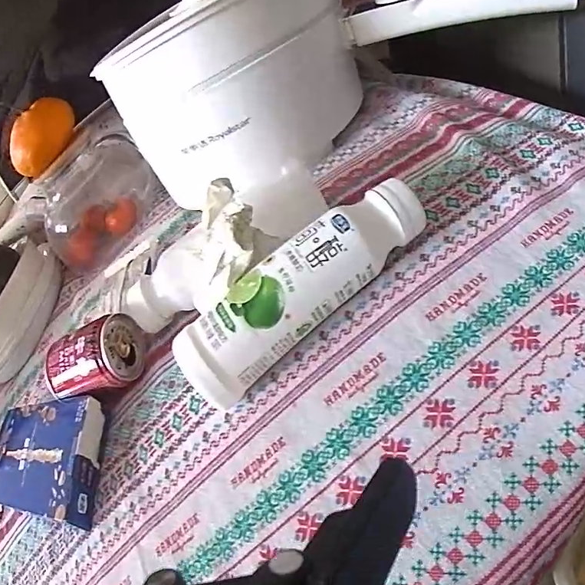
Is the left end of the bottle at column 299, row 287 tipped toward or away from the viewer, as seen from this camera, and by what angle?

Toward by 5 deg

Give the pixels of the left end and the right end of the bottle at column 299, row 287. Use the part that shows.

column 193, row 387 and column 415, row 196

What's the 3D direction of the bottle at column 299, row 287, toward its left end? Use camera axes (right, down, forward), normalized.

[-0.78, 0.63, -0.07]

